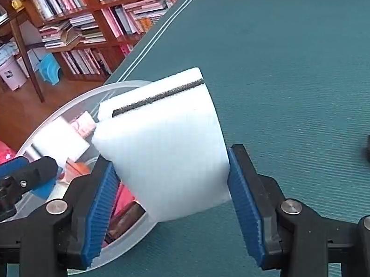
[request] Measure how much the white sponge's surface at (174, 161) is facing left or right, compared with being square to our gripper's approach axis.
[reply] 3° right
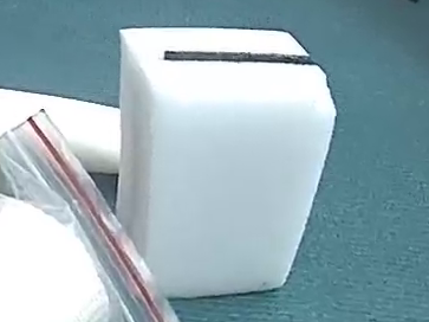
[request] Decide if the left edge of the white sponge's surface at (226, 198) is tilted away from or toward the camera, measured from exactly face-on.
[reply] toward
